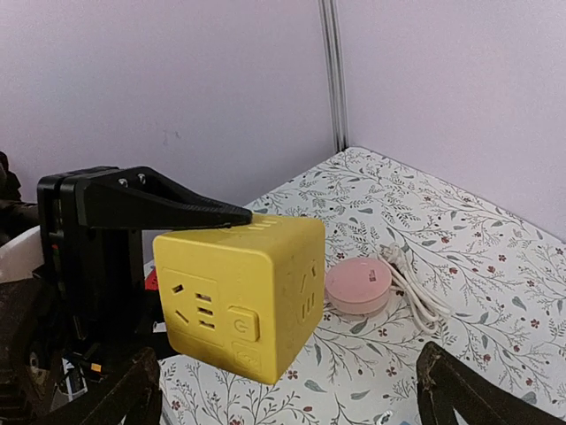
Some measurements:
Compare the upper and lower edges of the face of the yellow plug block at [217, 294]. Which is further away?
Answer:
Lower.
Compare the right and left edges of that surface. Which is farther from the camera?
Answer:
Left.
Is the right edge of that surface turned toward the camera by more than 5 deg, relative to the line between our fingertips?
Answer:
Yep.
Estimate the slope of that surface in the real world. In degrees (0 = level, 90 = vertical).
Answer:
61 deg.
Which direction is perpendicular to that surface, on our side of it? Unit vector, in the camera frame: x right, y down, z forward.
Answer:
(-0.41, 0.18, -0.90)
